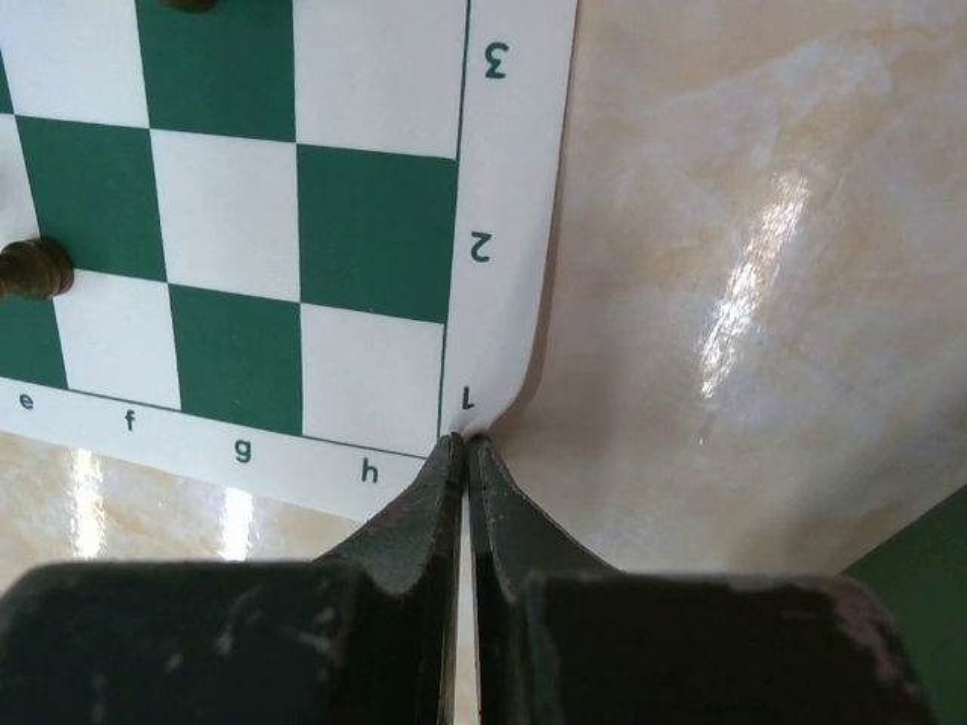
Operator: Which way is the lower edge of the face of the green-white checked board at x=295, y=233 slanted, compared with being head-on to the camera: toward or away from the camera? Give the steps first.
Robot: Normal (right, down, forward): (-0.21, 0.35, -0.91)
Result: away
